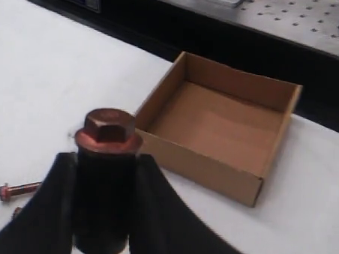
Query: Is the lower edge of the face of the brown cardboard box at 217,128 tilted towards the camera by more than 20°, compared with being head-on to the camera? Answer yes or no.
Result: yes
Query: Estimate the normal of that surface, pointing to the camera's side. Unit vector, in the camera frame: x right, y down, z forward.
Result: x=0.06, y=-0.65, z=-0.75
